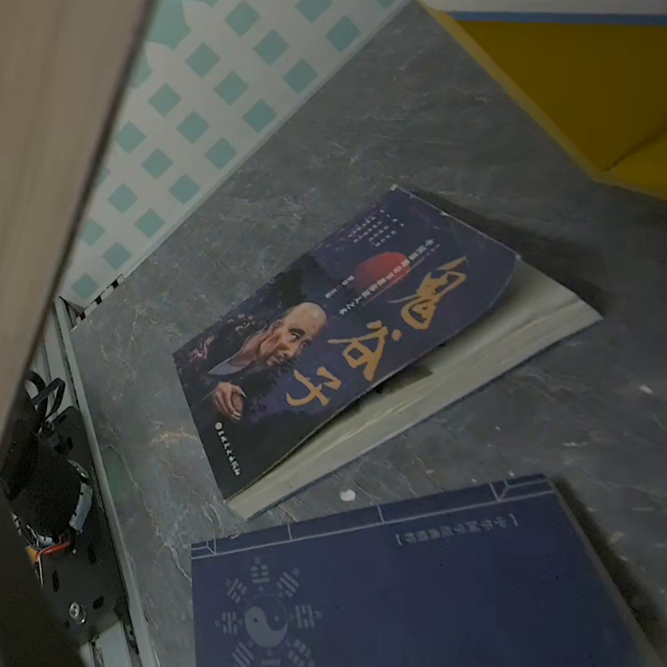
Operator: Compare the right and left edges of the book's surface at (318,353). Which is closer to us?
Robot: right
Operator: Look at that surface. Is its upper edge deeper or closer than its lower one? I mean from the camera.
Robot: deeper
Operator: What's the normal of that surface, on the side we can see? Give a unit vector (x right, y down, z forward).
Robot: [-0.55, -0.56, -0.62]
